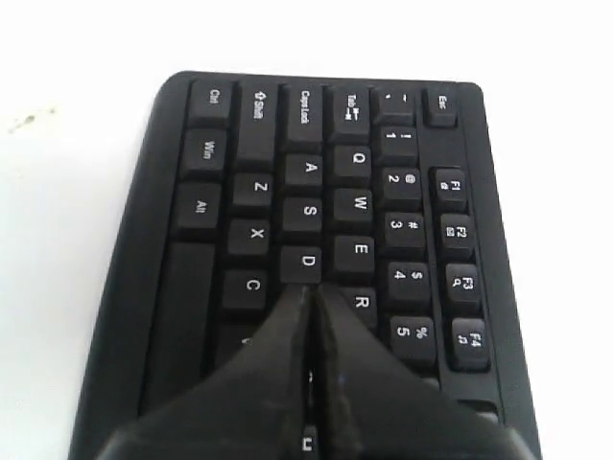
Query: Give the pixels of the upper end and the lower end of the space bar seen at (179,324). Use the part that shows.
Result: (192,242) and (165,414)
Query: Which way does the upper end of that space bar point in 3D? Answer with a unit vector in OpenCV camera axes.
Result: (0.05, -0.93, 0.35)
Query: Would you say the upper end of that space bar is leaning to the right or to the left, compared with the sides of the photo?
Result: To the right
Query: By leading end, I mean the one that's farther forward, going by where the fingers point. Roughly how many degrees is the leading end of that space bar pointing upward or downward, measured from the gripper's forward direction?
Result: 47 degrees upward
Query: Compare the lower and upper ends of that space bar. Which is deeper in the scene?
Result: The upper end
